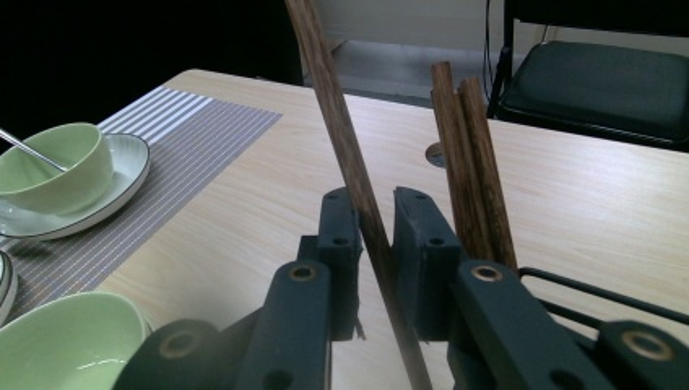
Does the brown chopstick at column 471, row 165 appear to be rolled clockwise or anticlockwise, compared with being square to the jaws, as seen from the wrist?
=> anticlockwise
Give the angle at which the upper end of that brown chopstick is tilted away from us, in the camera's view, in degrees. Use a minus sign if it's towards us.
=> -7
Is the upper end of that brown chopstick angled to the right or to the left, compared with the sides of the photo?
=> to the left
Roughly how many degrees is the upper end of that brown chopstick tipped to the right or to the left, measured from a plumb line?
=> to the left by 23°
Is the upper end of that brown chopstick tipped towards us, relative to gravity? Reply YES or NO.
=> NO
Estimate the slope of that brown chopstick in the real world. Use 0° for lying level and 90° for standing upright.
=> 52°
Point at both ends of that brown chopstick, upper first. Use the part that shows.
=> column 448, row 59 and column 494, row 271
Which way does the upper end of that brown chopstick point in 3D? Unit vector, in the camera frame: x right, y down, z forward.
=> (-0.25, -0.96, -0.11)
